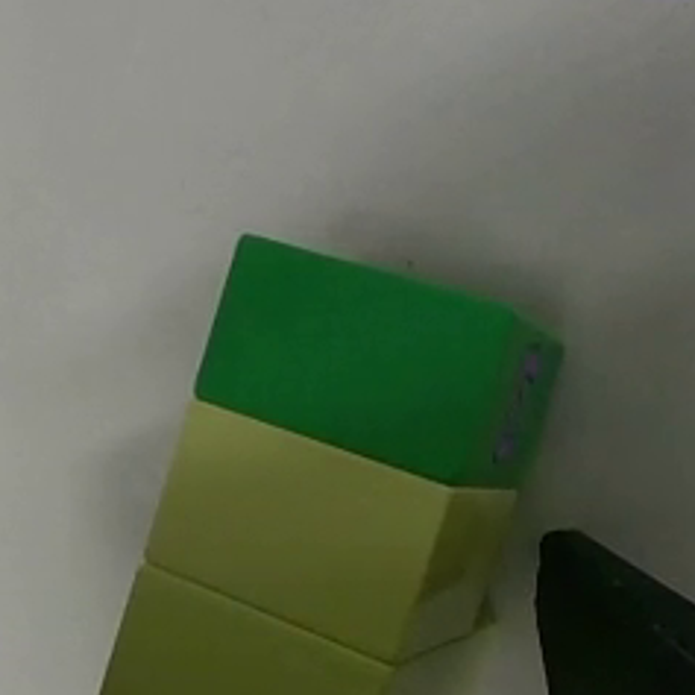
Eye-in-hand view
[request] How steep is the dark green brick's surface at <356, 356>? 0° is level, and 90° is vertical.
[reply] 22 degrees
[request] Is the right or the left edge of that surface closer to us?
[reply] the right edge
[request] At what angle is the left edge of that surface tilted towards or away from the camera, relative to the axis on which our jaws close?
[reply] away from the camera by 20 degrees
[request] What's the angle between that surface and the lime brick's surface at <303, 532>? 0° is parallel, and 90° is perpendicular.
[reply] 2 degrees
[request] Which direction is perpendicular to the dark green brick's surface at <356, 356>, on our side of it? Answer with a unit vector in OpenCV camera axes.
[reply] x=-0.29, y=-0.10, z=-0.95
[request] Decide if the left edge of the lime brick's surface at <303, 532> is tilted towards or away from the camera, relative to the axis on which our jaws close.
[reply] away from the camera
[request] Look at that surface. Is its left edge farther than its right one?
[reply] yes
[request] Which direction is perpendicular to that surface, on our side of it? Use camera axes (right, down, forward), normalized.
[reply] x=-0.32, y=-0.08, z=-0.95
